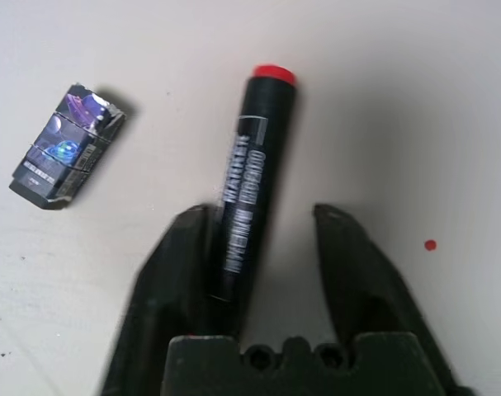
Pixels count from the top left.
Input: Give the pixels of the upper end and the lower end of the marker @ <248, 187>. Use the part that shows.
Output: <275, 65> and <223, 306>
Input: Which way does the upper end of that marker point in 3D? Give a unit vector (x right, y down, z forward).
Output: (0.21, -0.98, 0.07)
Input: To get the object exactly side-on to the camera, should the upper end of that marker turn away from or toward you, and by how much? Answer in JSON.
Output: {"turn": "toward", "degrees": 7}
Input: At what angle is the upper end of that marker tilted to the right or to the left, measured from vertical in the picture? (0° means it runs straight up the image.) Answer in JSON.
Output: {"direction": "right", "degrees": 12}
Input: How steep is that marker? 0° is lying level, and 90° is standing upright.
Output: 3°
